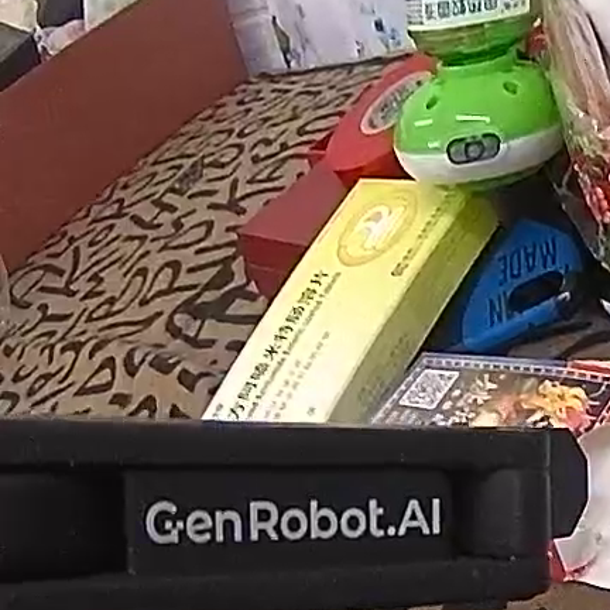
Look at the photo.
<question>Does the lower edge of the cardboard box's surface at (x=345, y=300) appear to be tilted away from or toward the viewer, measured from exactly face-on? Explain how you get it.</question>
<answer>Normal (right, down, forward): x=-0.56, y=-0.65, z=-0.52
Result: Toward</answer>
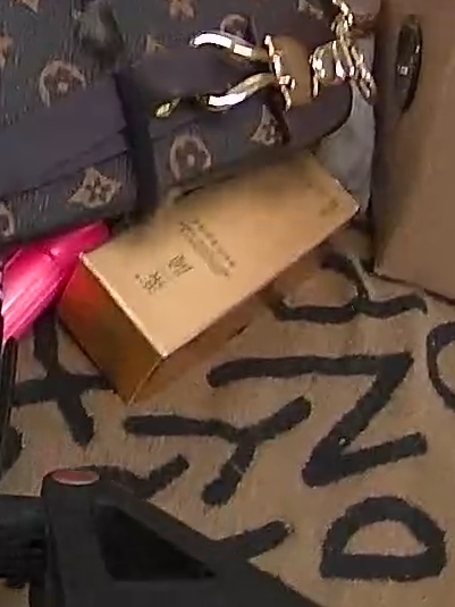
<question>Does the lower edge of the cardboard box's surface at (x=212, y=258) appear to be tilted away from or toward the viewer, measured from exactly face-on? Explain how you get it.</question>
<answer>Normal (right, down, forward): x=0.35, y=-0.54, z=-0.76
Result: Toward</answer>
